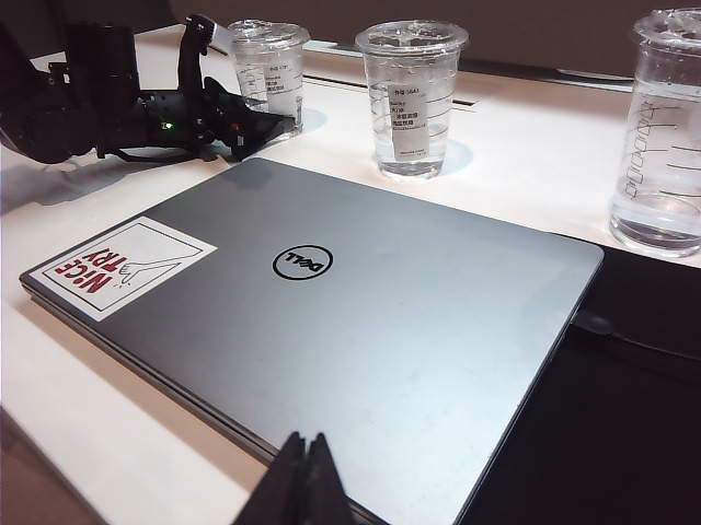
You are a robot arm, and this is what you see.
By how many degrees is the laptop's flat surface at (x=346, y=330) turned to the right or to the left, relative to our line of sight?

6 degrees left

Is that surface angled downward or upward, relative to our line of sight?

Up

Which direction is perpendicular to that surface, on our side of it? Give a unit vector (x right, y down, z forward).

[-0.07, -0.81, -0.58]

